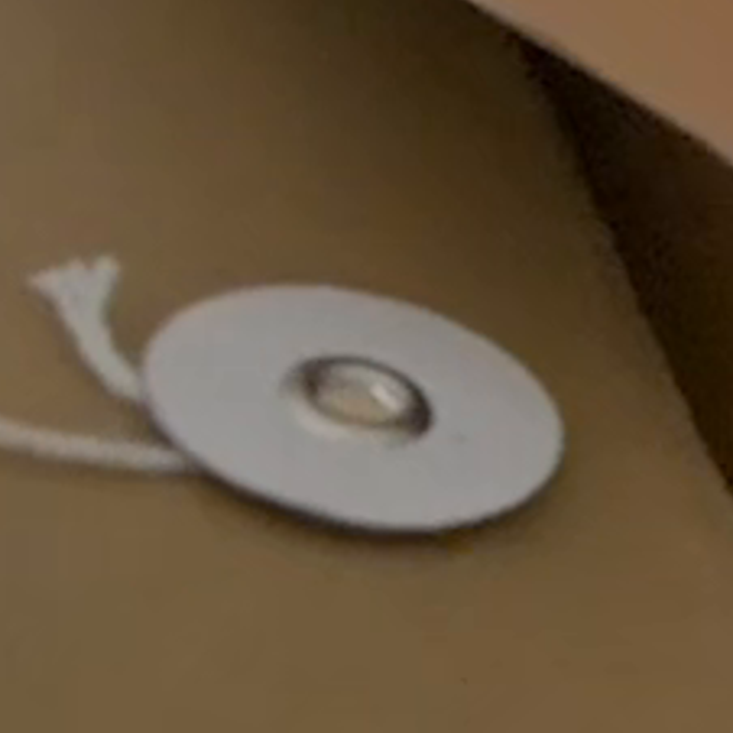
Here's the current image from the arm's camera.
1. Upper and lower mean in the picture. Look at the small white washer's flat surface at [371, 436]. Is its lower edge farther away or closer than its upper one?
closer
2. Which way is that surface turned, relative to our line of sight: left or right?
right
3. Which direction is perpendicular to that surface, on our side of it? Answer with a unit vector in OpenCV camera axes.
[0.23, -0.86, -0.45]
